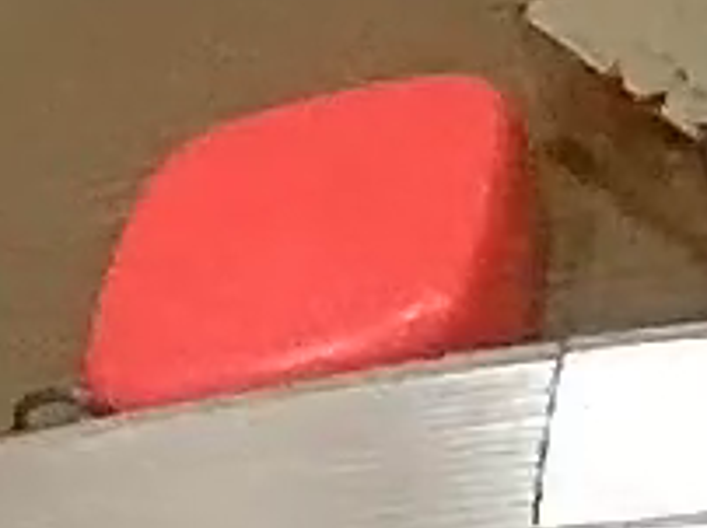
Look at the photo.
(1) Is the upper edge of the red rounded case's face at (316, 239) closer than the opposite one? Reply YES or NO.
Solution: NO
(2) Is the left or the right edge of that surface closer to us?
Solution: The right edge.
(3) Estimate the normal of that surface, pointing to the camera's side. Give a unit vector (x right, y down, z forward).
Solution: [-0.35, -0.70, -0.62]
